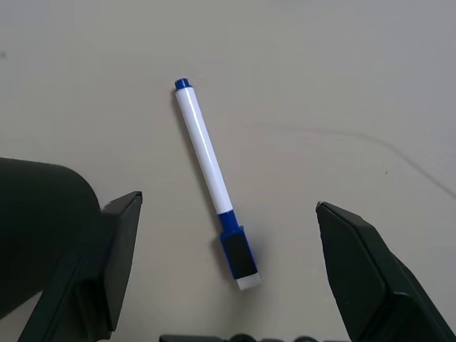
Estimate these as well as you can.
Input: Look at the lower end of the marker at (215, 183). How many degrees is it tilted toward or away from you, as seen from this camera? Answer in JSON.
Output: {"direction": "toward", "degrees": 2}
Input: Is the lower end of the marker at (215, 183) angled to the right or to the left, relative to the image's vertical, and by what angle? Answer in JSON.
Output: {"direction": "right", "degrees": 19}
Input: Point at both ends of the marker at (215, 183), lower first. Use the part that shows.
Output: (250, 287) and (179, 79)
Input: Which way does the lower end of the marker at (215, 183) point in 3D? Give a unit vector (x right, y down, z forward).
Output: x=0.33, y=0.94, z=-0.05
